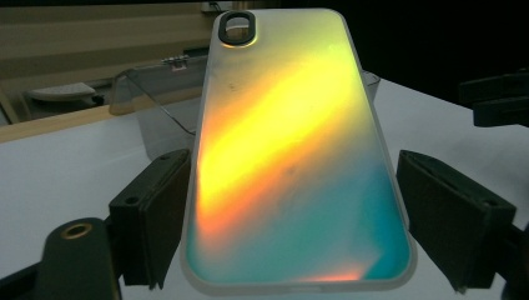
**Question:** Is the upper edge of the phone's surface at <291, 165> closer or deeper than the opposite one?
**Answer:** deeper

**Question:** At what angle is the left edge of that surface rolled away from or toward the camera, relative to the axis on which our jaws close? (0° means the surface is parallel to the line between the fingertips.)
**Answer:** 0 degrees

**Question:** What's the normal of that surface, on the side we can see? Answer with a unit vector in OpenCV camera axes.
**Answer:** x=-0.01, y=-0.53, z=-0.85

